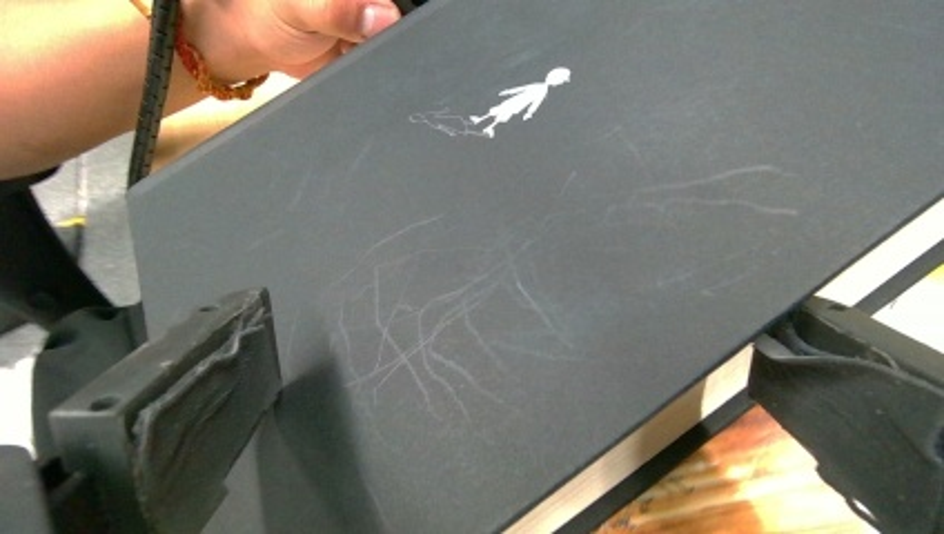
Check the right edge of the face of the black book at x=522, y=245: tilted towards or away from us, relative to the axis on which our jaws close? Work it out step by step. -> Normal (right, down, forward): x=-0.25, y=-0.51, z=-0.82
Line between the fingertips: x=1.00, y=0.01, z=0.01
Result: towards
